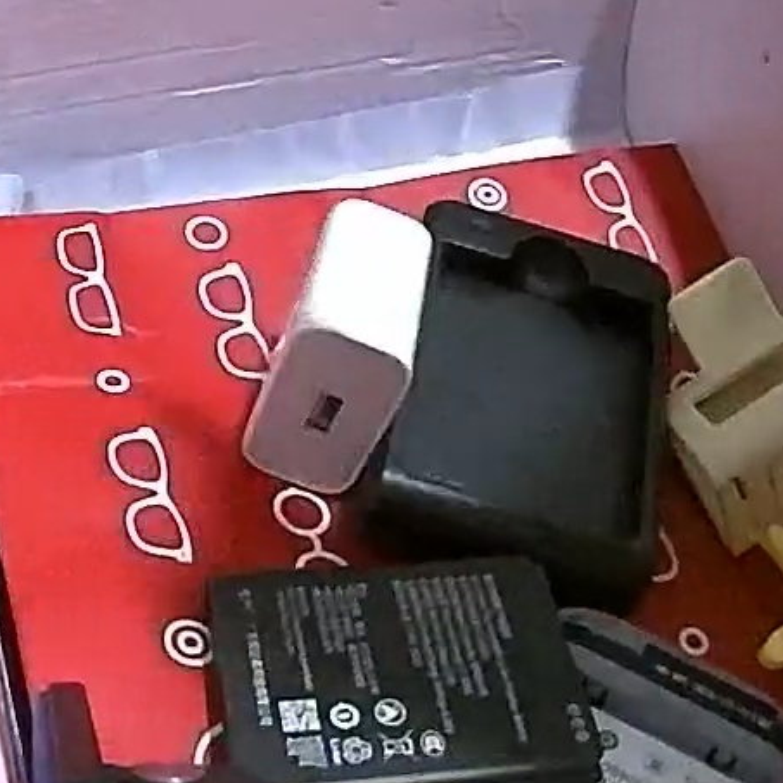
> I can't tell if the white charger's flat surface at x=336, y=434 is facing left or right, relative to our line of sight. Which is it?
left
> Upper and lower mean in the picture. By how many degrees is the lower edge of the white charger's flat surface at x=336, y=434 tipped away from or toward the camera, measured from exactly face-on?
39° away
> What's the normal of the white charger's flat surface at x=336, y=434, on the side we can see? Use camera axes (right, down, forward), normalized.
(-0.13, 0.59, -0.80)
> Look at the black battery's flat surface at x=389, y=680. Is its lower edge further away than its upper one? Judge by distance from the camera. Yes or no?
no
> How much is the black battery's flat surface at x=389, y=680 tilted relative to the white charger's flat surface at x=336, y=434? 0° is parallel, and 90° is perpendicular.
86°
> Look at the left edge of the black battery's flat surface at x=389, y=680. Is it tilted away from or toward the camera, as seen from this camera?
toward
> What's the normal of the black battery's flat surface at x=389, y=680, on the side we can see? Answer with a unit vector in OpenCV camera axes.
(0.17, -0.74, -0.66)
